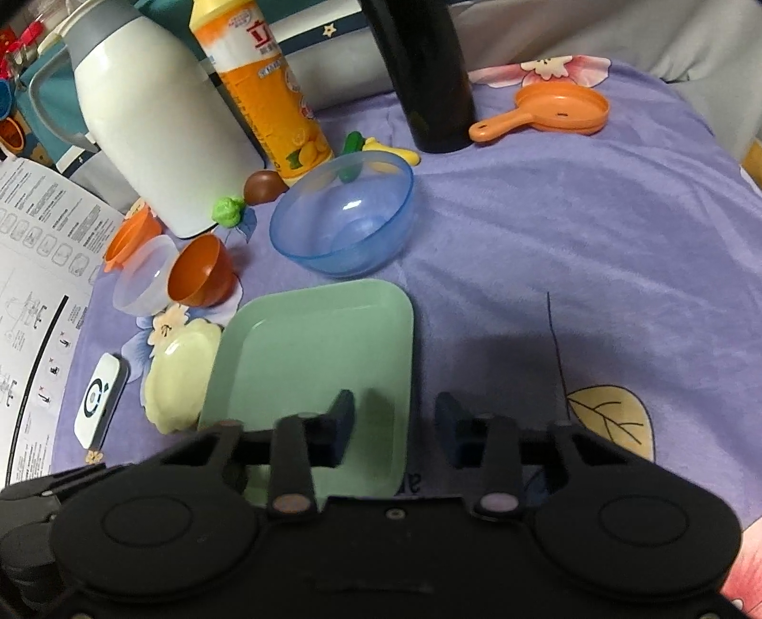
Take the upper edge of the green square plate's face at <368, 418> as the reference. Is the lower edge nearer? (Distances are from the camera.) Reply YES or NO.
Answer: YES
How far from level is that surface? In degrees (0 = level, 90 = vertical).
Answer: 6°
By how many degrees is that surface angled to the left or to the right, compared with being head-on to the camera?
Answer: left by 21°
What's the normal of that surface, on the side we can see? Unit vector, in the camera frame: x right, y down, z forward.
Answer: [-0.30, -0.60, -0.74]
